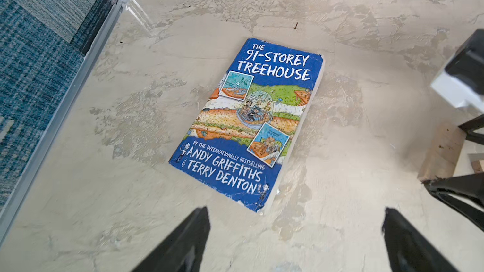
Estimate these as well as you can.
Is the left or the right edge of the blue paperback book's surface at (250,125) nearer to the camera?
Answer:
Right
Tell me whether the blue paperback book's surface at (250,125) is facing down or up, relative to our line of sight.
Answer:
Up
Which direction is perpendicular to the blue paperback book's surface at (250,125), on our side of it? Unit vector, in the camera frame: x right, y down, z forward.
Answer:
[-0.31, -0.34, -0.89]
